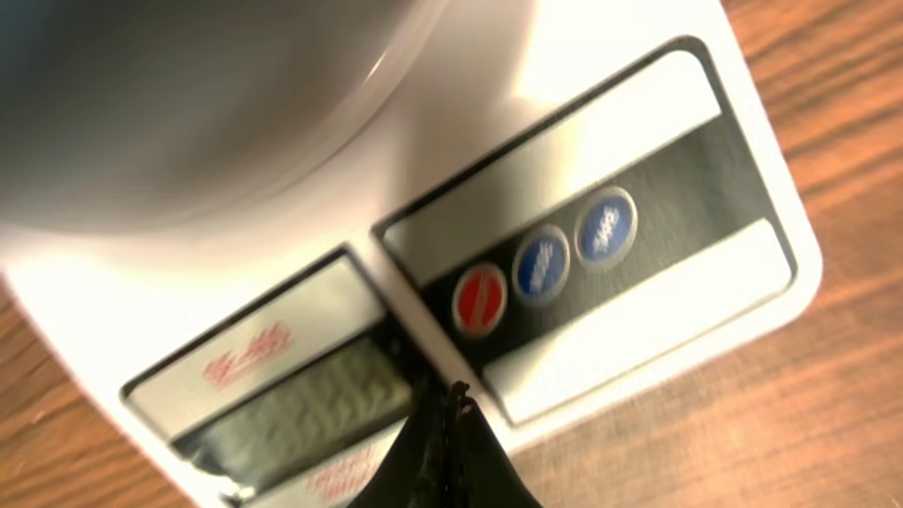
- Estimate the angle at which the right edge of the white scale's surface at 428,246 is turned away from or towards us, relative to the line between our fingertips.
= 2° towards
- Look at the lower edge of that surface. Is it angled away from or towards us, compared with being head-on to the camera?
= away
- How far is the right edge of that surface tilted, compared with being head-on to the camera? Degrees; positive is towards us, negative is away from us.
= 5
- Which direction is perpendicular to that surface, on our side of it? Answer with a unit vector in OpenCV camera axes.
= [-0.04, 0.31, -0.95]
